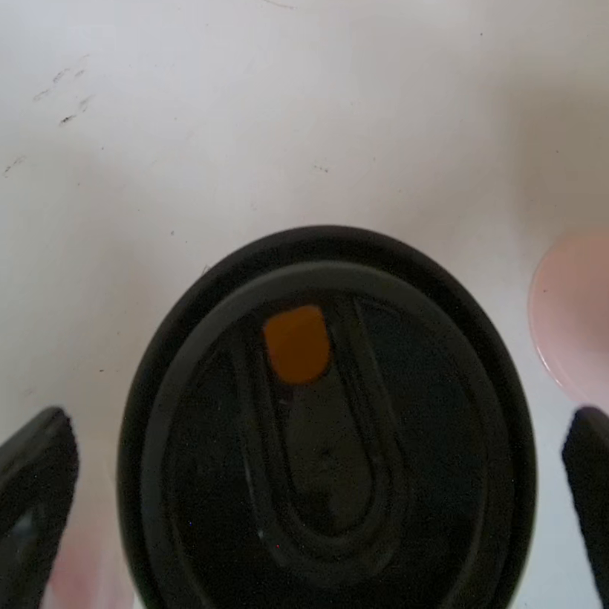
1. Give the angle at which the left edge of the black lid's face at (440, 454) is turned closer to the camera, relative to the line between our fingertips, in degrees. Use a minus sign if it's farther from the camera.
0
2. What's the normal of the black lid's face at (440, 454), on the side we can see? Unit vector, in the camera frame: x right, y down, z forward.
x=-0.02, y=-0.03, z=-1.00
